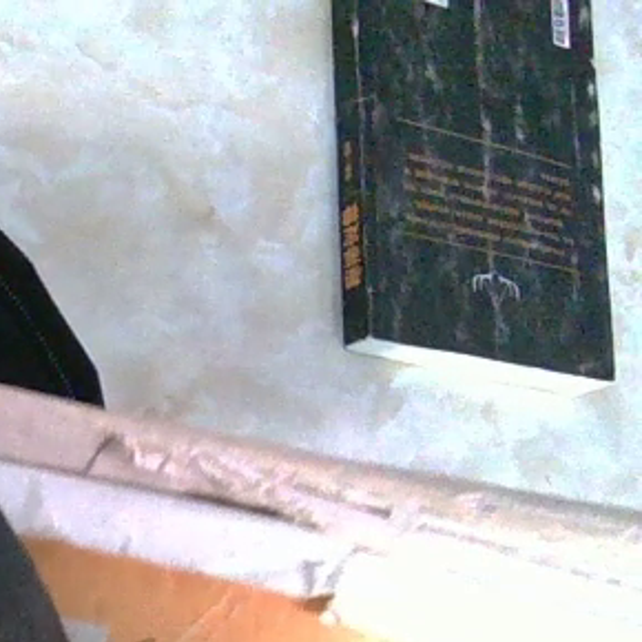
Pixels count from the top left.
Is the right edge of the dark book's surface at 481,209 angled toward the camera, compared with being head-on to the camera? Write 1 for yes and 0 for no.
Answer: 0
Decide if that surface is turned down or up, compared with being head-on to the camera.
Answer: up
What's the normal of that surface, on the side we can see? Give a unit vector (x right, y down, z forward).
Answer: (0.66, -0.32, -0.69)
